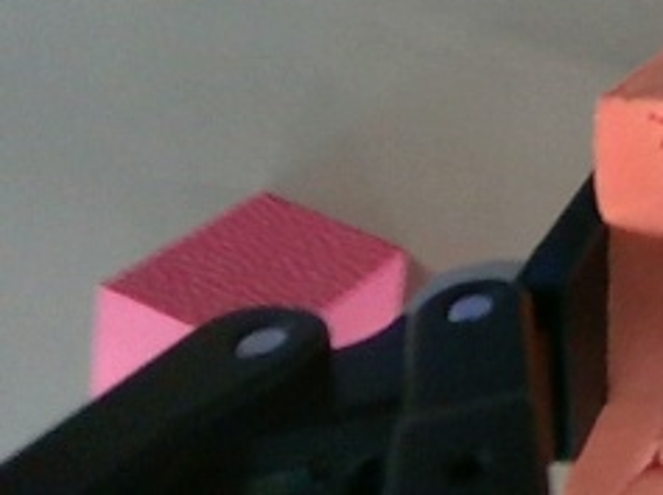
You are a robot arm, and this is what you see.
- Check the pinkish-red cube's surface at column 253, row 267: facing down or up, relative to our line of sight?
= Up.
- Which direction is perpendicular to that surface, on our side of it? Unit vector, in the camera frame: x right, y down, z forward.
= (0.01, -0.79, -0.61)
